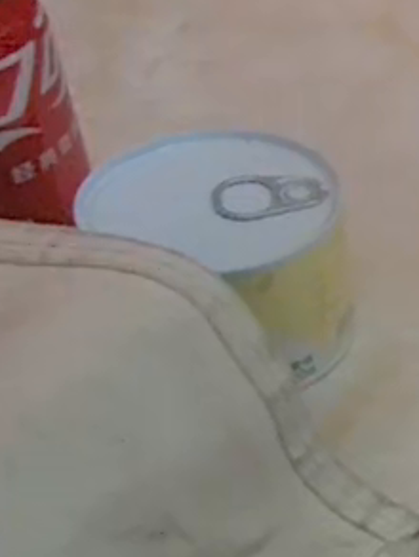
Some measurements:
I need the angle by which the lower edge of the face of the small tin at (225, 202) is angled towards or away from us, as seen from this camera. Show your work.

Normal (right, down, forward): (-0.09, -0.75, -0.65)
Result: towards us by 52°

